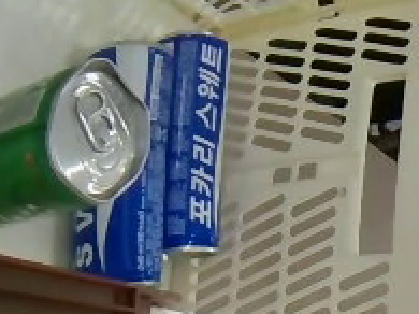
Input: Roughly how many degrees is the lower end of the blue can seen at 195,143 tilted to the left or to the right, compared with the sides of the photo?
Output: 4 degrees to the left.
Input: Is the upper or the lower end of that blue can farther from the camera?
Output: The upper end.
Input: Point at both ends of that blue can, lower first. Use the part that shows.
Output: 191,255 and 205,33
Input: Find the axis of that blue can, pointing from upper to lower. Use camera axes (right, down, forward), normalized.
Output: x=-0.02, y=0.98, z=-0.20
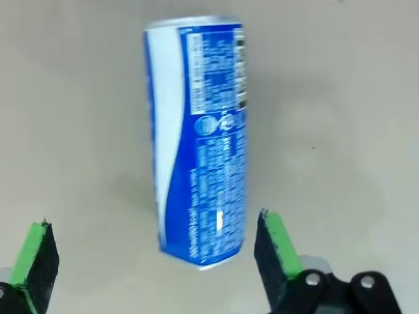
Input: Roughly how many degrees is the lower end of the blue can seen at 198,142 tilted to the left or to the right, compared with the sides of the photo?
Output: 3 degrees to the right.
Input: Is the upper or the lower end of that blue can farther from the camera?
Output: The lower end.
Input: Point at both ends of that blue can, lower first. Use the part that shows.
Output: 202,266 and 191,17
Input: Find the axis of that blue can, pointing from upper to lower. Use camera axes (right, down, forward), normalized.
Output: x=0.04, y=0.94, z=0.34
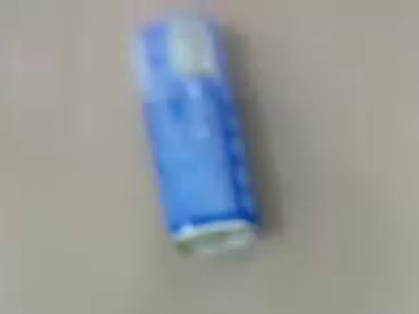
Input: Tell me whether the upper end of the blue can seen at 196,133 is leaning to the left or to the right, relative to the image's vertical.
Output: To the left.
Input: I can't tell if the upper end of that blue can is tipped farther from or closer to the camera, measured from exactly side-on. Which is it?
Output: Farther from the camera.
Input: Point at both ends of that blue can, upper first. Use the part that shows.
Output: 171,17 and 219,251
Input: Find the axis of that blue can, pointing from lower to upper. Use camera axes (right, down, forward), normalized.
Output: x=-0.18, y=-0.93, z=0.32
